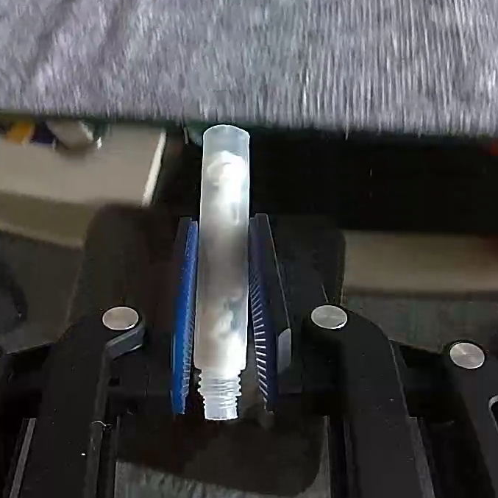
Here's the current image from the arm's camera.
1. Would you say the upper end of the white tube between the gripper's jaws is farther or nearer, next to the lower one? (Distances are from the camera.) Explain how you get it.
Ends: upper [231, 125]; lower [215, 419]
Axis, lower to upper (right, down, forward): (0.03, -0.96, 0.28)
Result: farther
